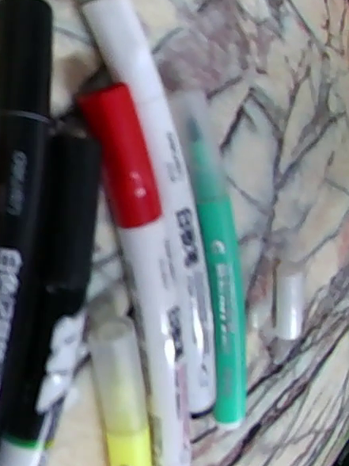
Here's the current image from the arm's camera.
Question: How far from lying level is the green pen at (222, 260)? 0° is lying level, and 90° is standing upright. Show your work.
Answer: Ends: lower (228, 428); upper (186, 95)
Axis, upper to lower (right, down, forward): [0.20, 0.92, 0.34]
Up: [0.75, 0.10, -0.66]
Result: 1°.

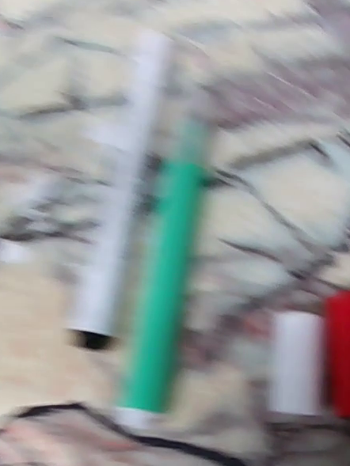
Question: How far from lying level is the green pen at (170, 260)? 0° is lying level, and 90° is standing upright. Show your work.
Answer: Ends: lower (138, 428); upper (200, 95)
Axis, upper to lower (right, down, forward): [-0.17, 0.92, -0.36]
Up: [-0.34, -0.38, -0.86]
Result: 1°.

